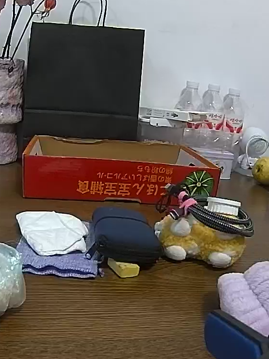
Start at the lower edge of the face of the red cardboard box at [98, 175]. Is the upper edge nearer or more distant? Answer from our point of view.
nearer
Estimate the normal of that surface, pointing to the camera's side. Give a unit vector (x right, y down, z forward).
(0.17, 0.31, -0.94)
